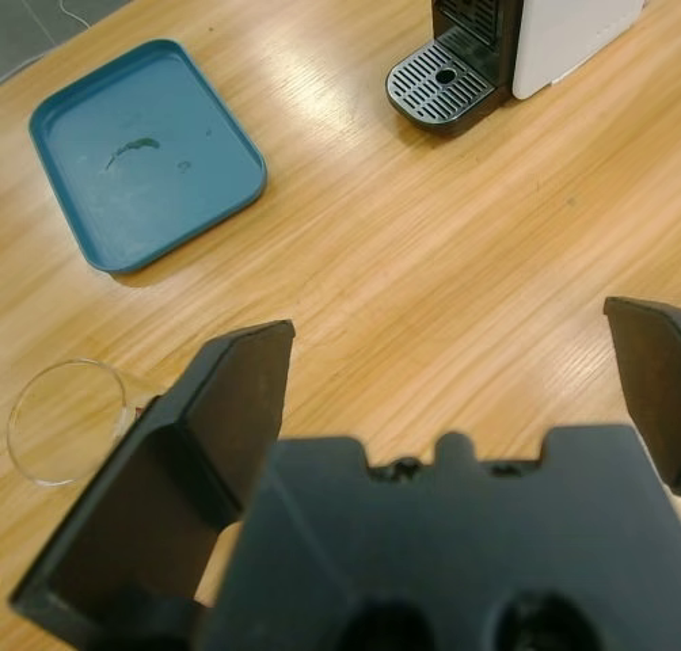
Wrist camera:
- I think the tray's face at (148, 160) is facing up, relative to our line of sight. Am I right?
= Yes.
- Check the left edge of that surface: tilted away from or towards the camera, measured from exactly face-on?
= Away.
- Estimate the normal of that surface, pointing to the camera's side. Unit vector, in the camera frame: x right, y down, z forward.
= x=-0.25, y=-0.33, z=-0.91
